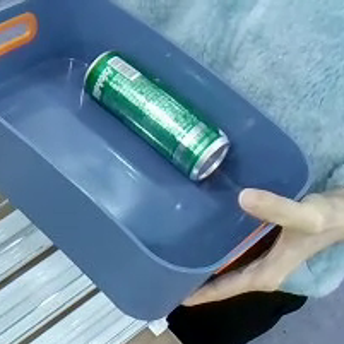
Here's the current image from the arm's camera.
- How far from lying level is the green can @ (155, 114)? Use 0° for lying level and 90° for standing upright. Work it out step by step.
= Ends: right (217, 168); left (90, 65)
Axis, left to right (right, down, forward): (0.72, 0.64, -0.26)
Up: (0.23, -0.62, -0.75)
Result: 2°.
